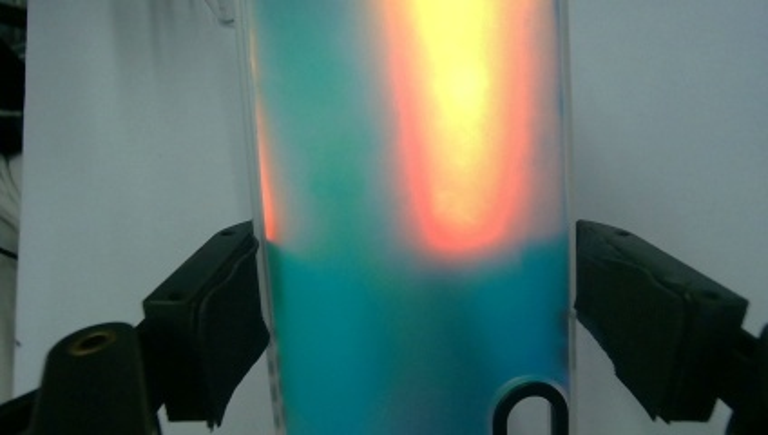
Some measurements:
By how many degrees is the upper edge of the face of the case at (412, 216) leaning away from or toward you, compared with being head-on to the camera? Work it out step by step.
Normal (right, down, forward): (0.06, 0.06, -1.00)
Result: 4° toward
